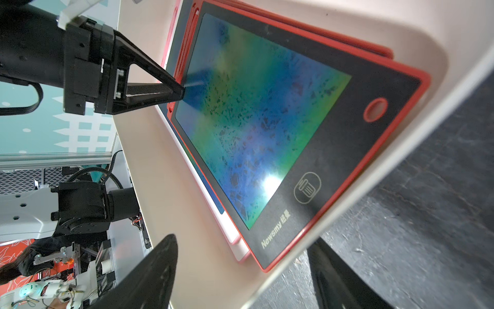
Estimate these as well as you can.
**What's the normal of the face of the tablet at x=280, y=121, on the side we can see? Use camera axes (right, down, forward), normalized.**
x=-0.71, y=0.05, z=-0.70

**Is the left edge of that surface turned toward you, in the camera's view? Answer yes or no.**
no

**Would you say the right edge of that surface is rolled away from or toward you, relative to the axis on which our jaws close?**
toward

